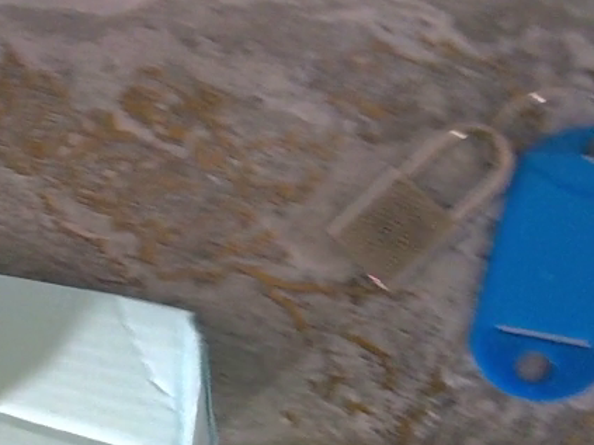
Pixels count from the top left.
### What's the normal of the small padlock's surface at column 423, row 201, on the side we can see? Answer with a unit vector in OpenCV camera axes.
(-0.14, -0.01, -0.99)

